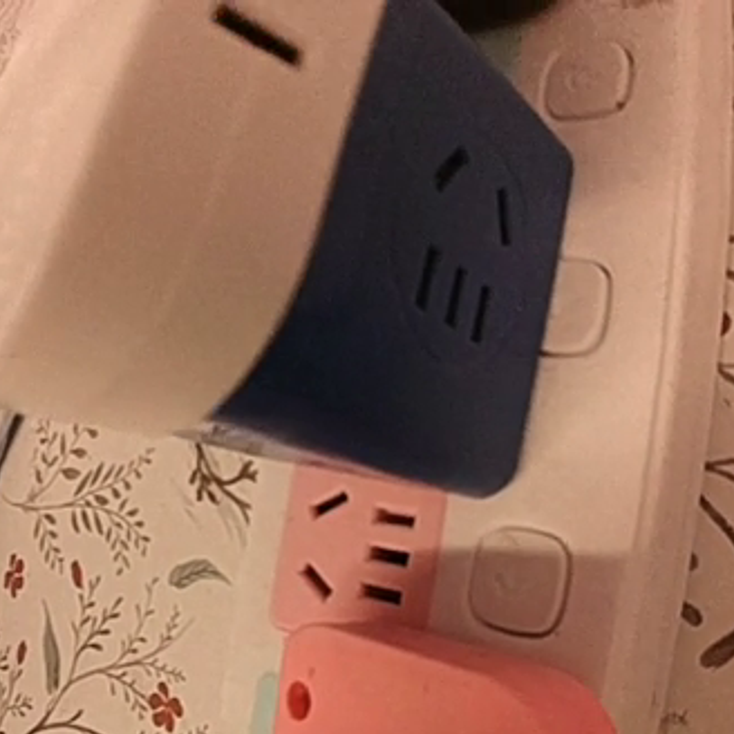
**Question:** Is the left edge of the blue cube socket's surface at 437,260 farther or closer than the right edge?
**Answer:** closer

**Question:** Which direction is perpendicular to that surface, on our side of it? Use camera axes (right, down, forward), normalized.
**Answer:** x=0.76, y=0.07, z=-0.64

